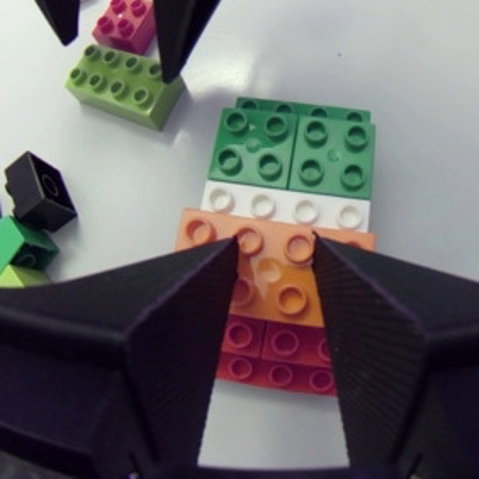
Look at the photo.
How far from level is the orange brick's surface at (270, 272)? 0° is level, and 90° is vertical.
6 degrees
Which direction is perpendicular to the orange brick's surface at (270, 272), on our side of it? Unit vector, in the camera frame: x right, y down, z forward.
(-0.16, -0.06, -0.99)
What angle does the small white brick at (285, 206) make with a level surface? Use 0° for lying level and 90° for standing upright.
0 degrees
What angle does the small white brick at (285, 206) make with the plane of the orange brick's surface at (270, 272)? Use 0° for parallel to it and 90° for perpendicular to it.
1 degree
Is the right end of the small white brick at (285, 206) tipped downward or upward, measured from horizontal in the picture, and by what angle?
down by 8 degrees
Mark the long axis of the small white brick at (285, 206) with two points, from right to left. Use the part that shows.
(369, 217) and (202, 193)
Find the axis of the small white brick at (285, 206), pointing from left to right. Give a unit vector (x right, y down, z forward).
(0.97, 0.17, -0.19)
